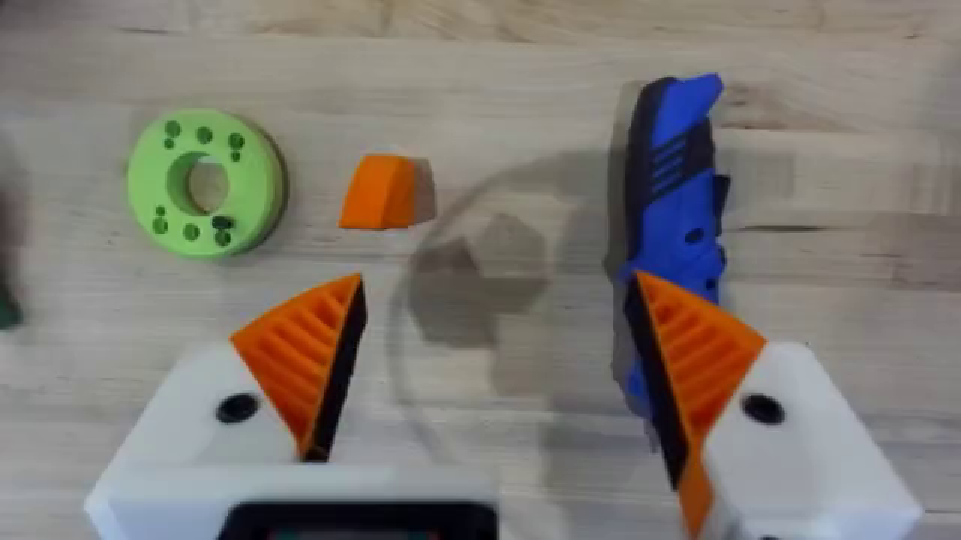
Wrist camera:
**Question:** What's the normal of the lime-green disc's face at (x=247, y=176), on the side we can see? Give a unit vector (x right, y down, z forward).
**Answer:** (-0.04, 0.10, -0.99)

